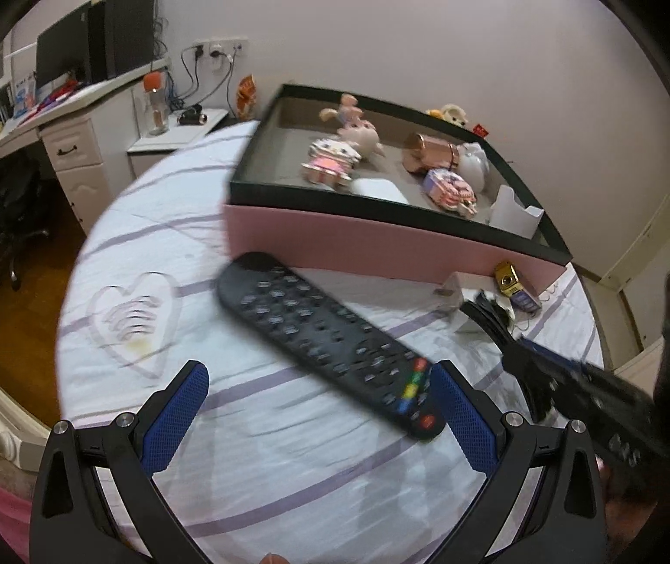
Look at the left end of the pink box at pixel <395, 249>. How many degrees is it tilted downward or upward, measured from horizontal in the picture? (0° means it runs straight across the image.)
6° upward
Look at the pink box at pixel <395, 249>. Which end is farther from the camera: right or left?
The right end
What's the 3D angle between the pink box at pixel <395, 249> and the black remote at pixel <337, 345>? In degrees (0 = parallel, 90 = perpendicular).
34°
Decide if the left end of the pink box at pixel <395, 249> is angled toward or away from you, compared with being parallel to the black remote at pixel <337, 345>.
Toward me
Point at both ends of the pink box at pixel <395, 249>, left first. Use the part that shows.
<221, 237> and <564, 274>
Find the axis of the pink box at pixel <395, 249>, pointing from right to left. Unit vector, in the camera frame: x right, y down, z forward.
x=-0.99, y=-0.07, z=-0.13
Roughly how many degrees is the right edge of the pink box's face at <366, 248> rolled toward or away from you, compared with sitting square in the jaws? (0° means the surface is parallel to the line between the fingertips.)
1° toward me
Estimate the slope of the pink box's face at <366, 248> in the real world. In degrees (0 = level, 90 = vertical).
88°
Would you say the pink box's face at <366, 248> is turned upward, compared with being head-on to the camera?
No
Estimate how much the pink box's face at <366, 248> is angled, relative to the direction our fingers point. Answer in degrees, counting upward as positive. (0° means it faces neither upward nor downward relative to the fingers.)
-37
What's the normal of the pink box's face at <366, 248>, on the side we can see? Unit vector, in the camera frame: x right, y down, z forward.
x=0.03, y=0.79, z=-0.61
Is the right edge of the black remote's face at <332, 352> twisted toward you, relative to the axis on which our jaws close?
No
